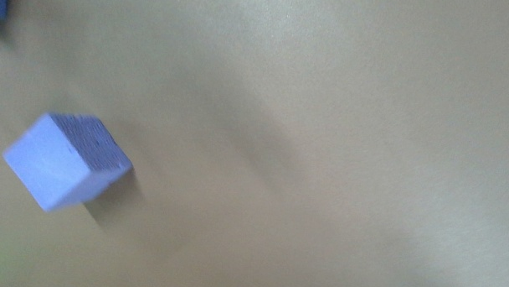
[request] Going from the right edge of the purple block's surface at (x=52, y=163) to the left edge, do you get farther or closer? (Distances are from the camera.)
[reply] Farther.
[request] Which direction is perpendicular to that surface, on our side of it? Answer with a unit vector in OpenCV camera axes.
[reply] (-0.20, 0.02, -0.98)
